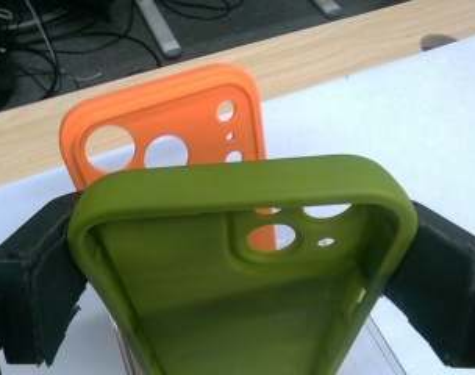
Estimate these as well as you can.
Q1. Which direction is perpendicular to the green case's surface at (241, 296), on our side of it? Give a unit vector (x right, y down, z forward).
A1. [0.13, 0.58, -0.80]

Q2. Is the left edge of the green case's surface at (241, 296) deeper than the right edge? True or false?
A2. False.

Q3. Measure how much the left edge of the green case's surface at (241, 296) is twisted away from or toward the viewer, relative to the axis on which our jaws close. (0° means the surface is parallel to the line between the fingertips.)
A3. Toward by 2°.

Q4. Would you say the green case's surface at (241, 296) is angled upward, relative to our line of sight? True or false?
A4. False.

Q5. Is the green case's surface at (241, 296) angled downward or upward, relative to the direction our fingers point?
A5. Down.

